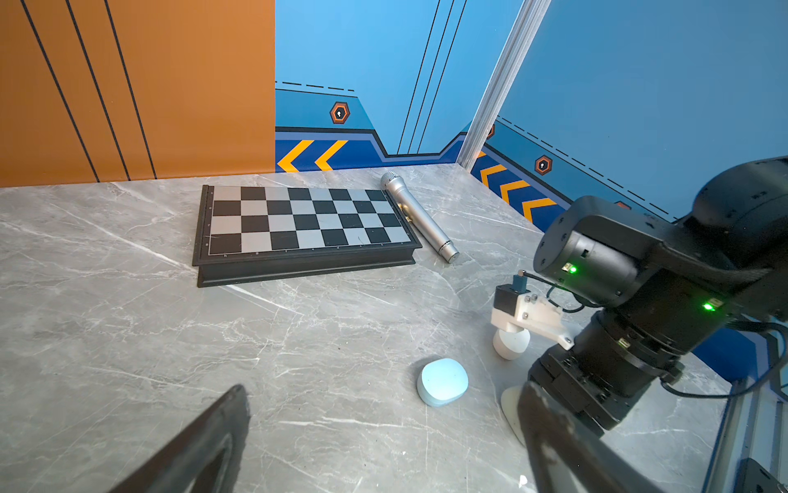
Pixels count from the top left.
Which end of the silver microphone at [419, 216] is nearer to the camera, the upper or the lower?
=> The lower end
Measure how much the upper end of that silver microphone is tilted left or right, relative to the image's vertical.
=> 38° left
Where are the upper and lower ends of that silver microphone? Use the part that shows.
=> [385, 172] and [453, 260]
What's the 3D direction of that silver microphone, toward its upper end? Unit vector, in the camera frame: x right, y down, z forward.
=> (-0.51, -0.72, 0.46)
